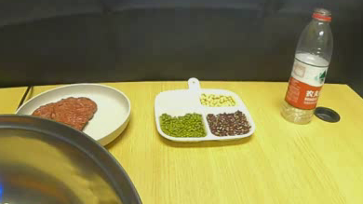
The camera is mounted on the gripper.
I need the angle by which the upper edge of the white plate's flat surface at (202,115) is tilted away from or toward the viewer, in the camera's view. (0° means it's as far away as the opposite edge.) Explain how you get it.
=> Normal (right, down, forward): [0.01, -0.85, -0.53]
Result: away by 55 deg
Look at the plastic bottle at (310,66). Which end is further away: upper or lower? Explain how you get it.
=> Ends: upper (323,9); lower (293,122)
Axis, lower to upper (right, down, forward): [0.10, -0.92, -0.38]
Result: lower
